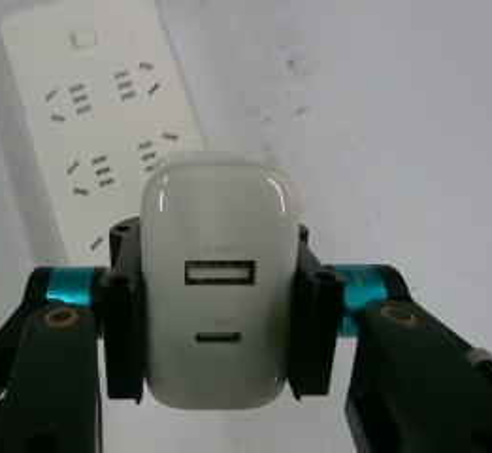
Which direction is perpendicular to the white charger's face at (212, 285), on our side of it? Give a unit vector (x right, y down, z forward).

x=0.19, y=0.17, z=-0.97

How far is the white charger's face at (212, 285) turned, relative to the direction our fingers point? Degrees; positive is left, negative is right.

1

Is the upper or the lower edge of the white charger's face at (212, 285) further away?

Lower.

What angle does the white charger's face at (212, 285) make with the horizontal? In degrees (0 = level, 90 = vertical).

18°.

